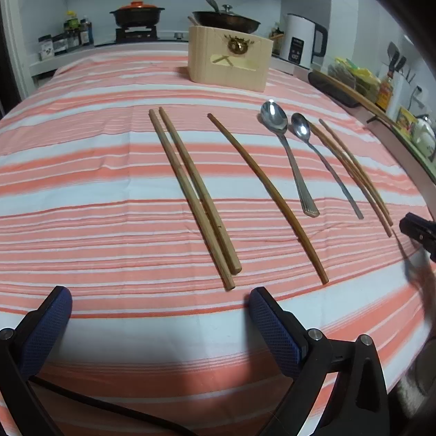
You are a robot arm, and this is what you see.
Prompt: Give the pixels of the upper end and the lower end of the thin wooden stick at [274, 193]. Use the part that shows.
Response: [208, 114] and [326, 283]

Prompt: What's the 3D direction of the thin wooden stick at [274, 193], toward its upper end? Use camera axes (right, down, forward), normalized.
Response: x=-0.36, y=-0.76, z=0.54

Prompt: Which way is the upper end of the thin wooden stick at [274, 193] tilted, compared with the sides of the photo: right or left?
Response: Left

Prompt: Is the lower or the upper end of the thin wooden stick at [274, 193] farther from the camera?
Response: Upper

